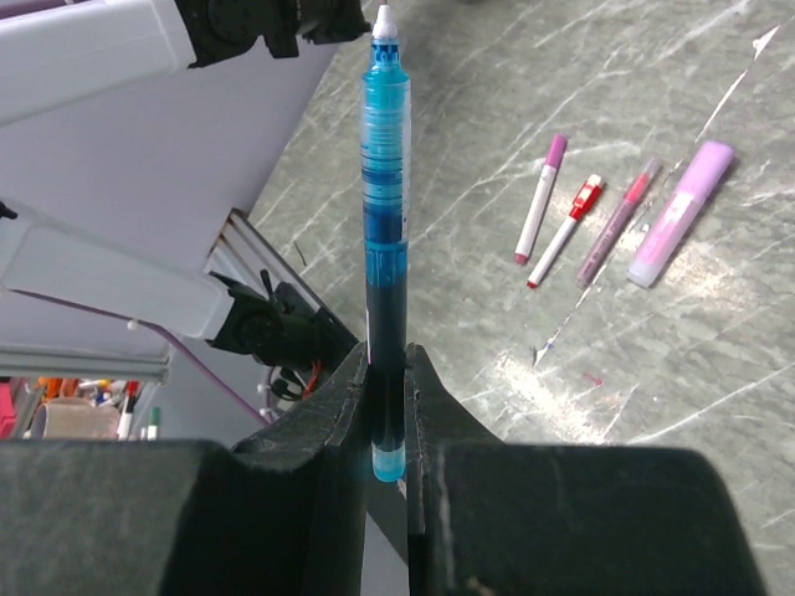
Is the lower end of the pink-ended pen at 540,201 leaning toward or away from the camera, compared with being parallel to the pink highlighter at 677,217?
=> Toward the camera.
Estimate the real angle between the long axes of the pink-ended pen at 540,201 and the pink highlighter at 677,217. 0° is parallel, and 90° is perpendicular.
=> 16 deg.
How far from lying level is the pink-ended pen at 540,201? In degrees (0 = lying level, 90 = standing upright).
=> 1 deg.
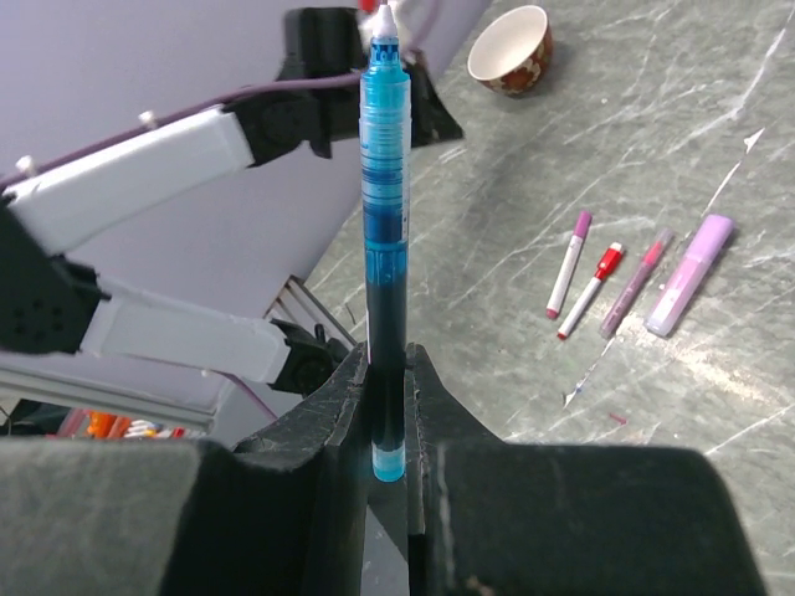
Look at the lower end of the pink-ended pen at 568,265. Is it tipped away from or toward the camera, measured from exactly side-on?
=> Toward the camera.
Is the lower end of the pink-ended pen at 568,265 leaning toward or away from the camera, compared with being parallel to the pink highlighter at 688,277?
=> Toward the camera.
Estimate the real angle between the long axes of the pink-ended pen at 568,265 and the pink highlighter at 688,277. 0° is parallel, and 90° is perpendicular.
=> 15 deg.
